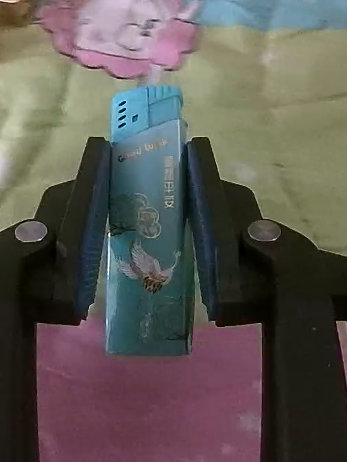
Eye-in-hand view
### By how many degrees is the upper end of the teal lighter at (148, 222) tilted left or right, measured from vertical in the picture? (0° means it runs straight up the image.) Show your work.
Ends: upper (150, 85); lower (146, 356)
Result: Right by 1 degree

